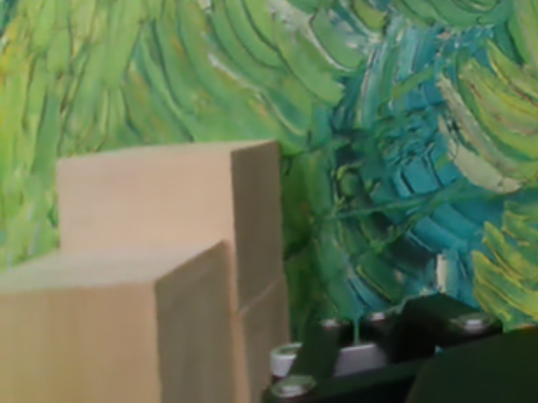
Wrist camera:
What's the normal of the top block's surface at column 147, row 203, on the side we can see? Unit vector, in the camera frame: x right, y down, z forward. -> [-0.27, 0.07, -0.96]
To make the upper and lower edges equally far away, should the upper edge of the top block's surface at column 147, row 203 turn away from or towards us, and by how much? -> Turn it away from us by 4 degrees
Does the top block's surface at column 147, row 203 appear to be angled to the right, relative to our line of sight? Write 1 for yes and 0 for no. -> 0
